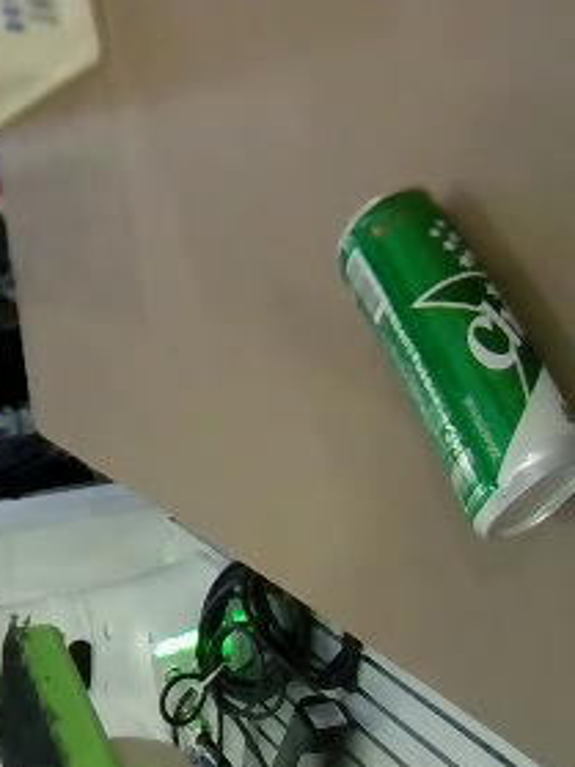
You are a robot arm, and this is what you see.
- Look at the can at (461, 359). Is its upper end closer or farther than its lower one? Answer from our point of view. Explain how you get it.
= Ends: upper (371, 202); lower (539, 523)
Axis, lower to upper (right, down, forward): x=-0.37, y=-0.79, z=0.50
Result: farther
